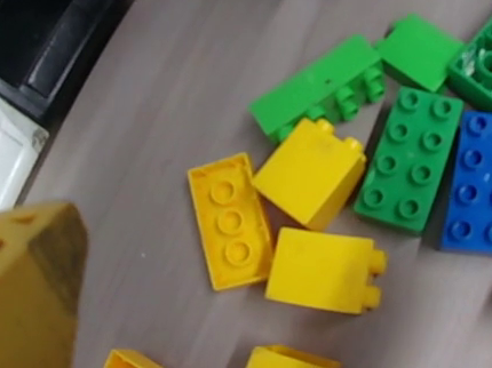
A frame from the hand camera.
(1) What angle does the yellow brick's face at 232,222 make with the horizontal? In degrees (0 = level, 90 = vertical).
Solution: 2°.
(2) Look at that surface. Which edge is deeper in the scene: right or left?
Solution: Left.
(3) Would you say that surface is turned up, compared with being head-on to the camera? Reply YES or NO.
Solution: YES
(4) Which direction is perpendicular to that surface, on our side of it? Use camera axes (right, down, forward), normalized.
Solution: (-0.34, -0.29, -0.90)
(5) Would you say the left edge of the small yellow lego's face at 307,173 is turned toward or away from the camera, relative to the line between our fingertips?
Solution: Away.
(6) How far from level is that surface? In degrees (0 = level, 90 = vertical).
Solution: 0°.
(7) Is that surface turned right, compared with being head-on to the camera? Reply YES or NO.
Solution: NO
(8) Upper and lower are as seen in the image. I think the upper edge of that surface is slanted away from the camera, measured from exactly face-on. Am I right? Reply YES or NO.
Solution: YES
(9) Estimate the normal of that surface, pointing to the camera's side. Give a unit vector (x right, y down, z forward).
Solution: (-0.31, -0.28, -0.91)
